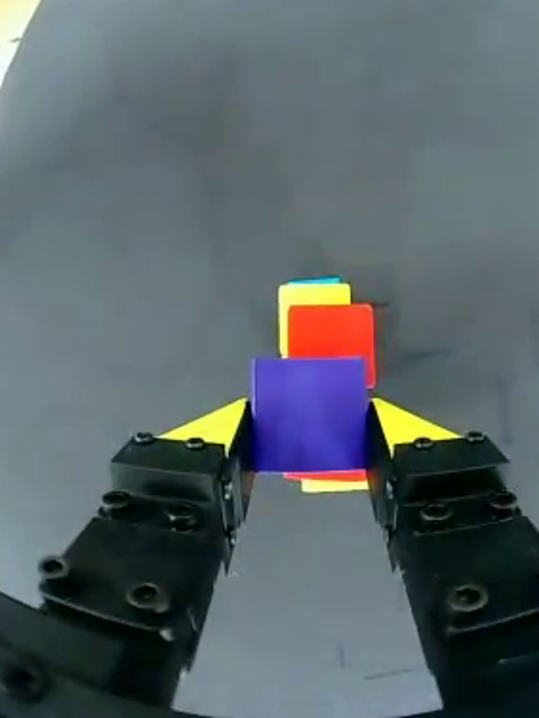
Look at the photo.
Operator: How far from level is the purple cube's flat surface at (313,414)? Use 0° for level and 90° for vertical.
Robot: 7°
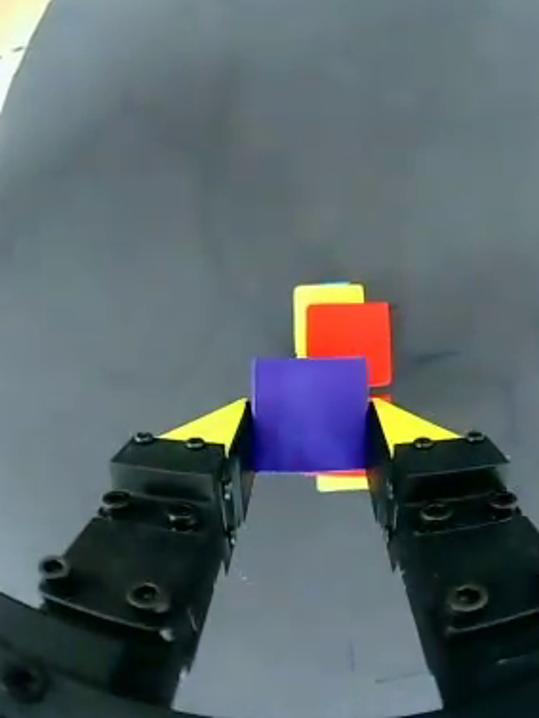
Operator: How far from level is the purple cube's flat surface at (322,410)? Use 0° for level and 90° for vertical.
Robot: 12°
